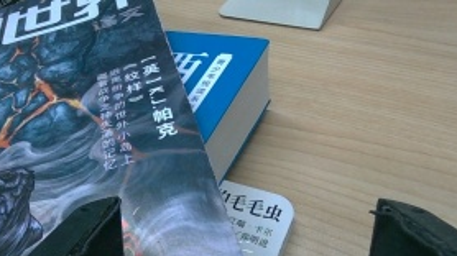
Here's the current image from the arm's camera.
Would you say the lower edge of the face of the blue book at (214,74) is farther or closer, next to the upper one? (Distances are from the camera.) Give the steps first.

Normal (right, down, forward): [-0.13, -0.70, -0.70]
Result: Closer.

